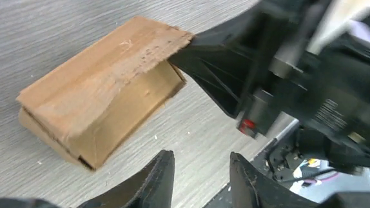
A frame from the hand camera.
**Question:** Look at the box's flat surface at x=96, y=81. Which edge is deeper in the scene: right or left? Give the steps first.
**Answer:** Normal (right, down, forward): [-0.08, -0.63, -0.77]
Result: left

